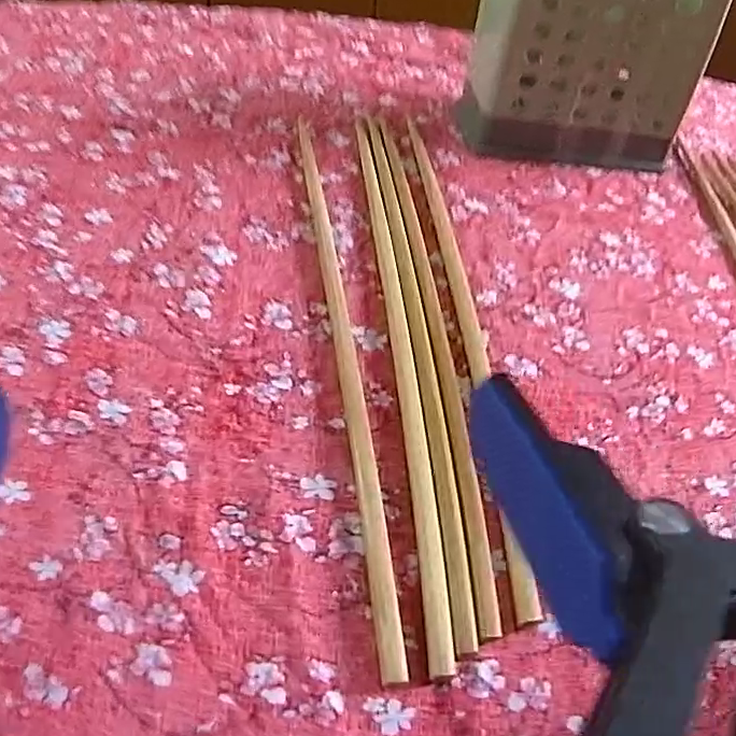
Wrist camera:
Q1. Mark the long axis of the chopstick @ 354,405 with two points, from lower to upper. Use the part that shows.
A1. 396,685 and 301,122

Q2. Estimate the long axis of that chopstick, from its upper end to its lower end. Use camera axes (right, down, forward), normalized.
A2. (0.16, 0.79, -0.59)

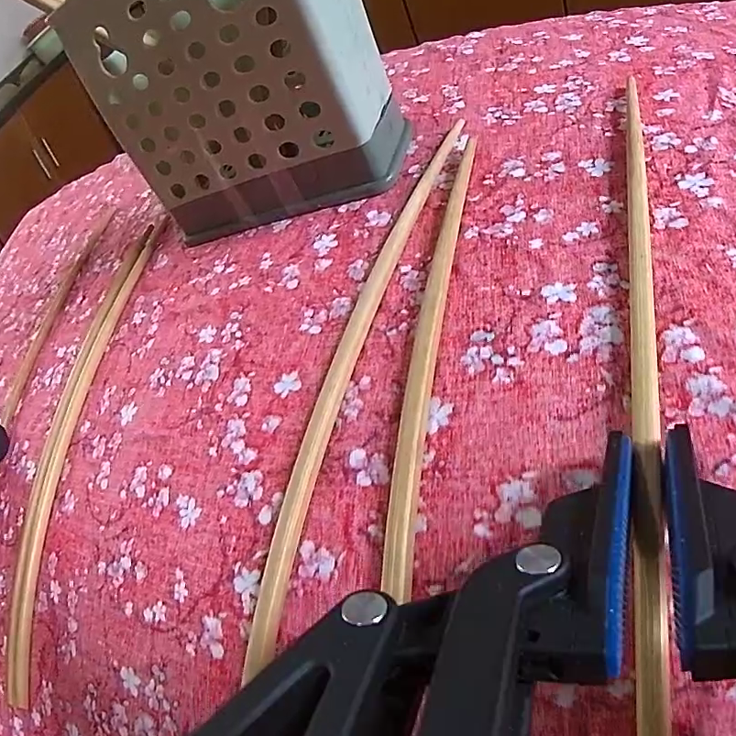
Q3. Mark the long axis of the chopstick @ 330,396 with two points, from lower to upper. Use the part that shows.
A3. 254,687 and 460,119

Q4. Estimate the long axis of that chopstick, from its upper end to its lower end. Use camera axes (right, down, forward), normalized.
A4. (-0.33, 0.83, -0.45)

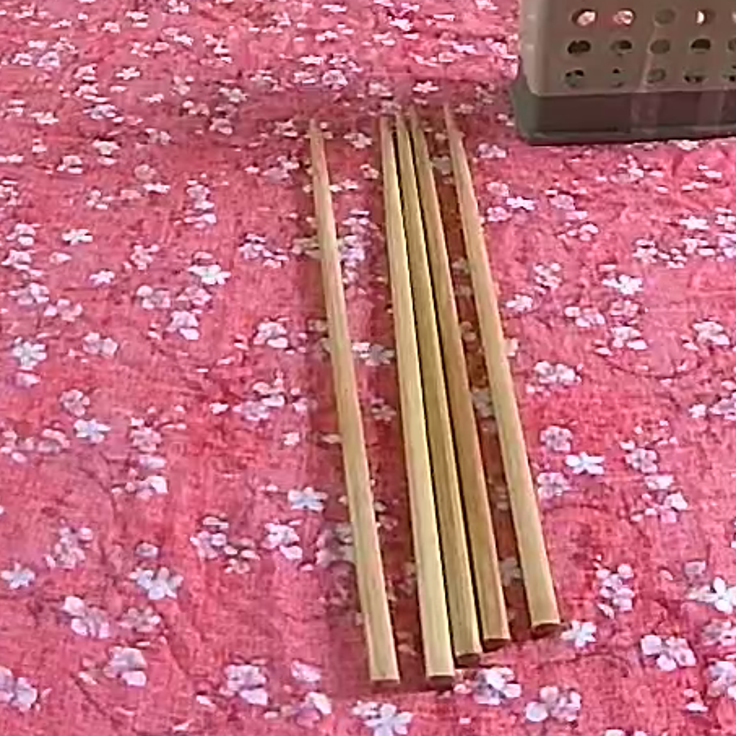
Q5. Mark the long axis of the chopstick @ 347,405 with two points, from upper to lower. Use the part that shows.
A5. 313,120 and 387,685

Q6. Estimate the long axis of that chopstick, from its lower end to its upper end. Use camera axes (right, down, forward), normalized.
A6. (-0.10, -0.70, 0.71)

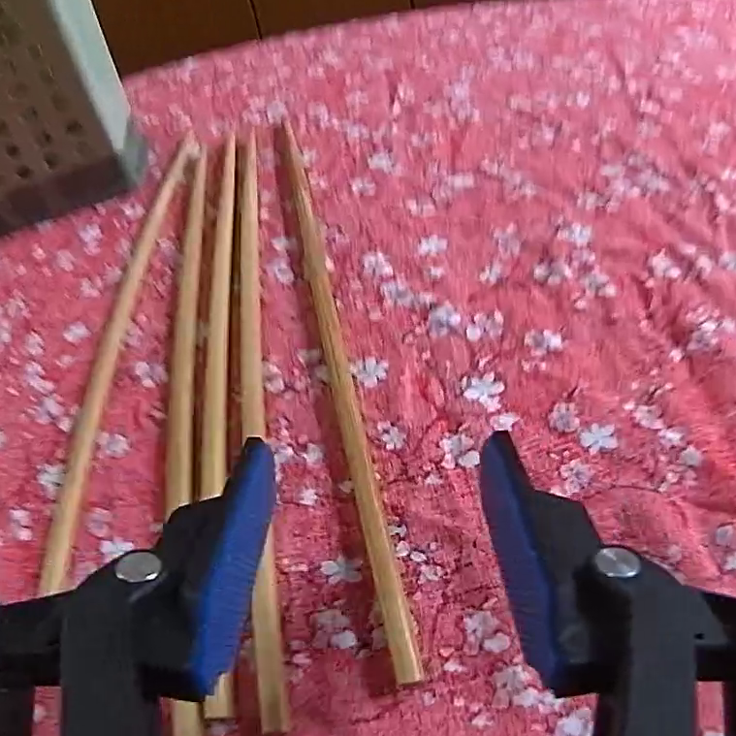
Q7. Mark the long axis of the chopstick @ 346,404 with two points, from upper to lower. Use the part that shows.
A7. 288,121 and 413,683

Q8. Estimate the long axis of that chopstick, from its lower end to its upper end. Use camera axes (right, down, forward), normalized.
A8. (-0.20, -0.77, 0.61)

